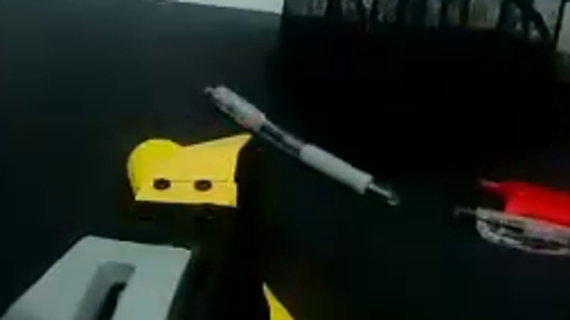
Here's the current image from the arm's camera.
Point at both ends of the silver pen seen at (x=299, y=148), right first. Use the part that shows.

(x=398, y=200) and (x=206, y=88)

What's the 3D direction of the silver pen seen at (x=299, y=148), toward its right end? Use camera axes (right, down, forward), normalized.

(0.69, 0.40, -0.61)

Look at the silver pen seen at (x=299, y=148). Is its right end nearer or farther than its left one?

nearer

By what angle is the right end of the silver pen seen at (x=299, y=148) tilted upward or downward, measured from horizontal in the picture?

down by 30 deg

